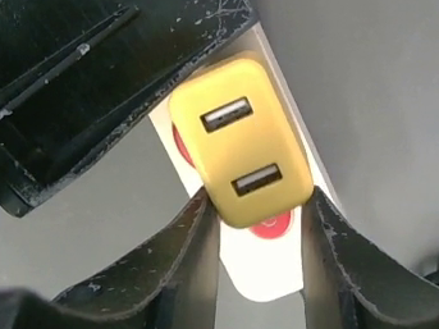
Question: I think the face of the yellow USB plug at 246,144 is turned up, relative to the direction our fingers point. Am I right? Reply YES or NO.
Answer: YES

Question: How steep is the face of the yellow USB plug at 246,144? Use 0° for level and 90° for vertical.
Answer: 12°

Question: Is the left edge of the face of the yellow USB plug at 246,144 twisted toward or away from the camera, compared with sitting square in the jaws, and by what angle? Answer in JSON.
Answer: {"direction": "toward", "degrees": 3}

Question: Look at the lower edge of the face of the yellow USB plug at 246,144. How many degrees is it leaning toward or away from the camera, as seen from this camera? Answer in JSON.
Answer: {"direction": "away", "degrees": 10}

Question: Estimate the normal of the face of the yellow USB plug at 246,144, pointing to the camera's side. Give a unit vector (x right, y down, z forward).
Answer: x=-0.04, y=0.22, z=-0.98

